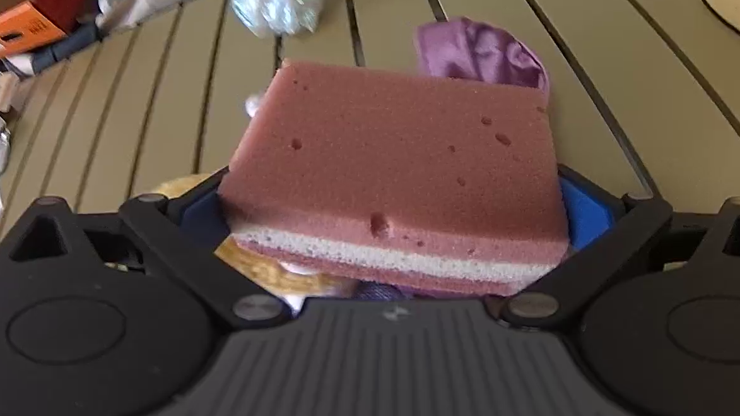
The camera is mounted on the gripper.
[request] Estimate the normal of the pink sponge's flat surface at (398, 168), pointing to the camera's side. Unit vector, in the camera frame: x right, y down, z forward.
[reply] [-0.02, -0.58, -0.81]
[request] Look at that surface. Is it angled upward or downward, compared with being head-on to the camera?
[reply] Up.
